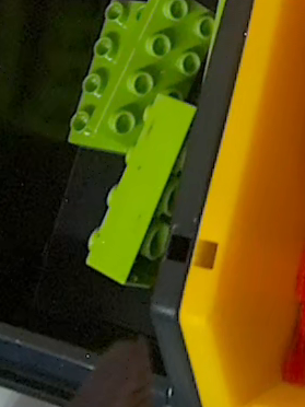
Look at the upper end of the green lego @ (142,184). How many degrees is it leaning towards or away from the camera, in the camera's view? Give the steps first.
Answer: Ends: upper (178,99); lower (103,276)
Axis, lower to upper (right, down, forward): x=0.39, y=-0.92, z=-0.06
Result: 3° towards
